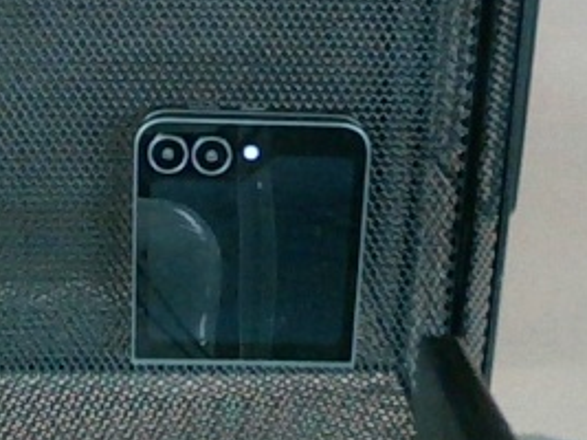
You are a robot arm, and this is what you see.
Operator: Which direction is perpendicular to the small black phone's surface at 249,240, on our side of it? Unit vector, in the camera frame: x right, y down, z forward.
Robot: [0.08, 0.40, -0.91]
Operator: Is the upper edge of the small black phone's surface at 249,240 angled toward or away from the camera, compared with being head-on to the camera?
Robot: toward
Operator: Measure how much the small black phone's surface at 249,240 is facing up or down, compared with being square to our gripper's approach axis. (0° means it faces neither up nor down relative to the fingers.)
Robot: 5° down
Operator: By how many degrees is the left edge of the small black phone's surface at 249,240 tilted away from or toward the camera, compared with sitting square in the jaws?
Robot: 0°
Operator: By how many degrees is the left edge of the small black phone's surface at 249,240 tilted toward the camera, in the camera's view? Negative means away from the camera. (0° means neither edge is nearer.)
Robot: 2
